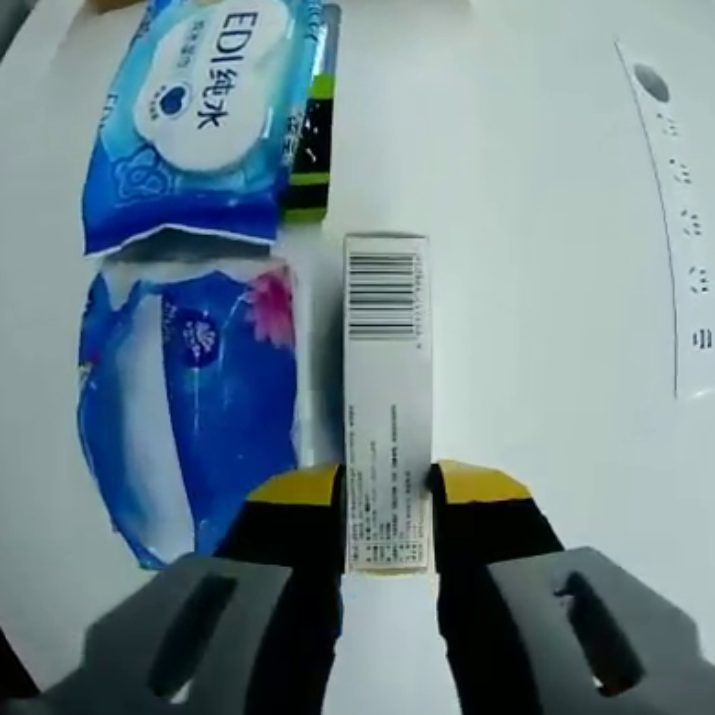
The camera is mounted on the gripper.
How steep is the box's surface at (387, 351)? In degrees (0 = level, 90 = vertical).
4 degrees.
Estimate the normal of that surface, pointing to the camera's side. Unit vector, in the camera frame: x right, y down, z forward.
x=-0.02, y=0.00, z=-1.00
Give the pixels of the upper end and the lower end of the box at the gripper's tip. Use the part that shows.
(386, 234) and (389, 572)
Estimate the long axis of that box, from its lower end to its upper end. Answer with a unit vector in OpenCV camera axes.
x=0.00, y=-1.00, z=0.03
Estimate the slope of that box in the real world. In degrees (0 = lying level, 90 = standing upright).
4 degrees.
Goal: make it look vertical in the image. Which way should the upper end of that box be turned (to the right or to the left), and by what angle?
0 degrees.
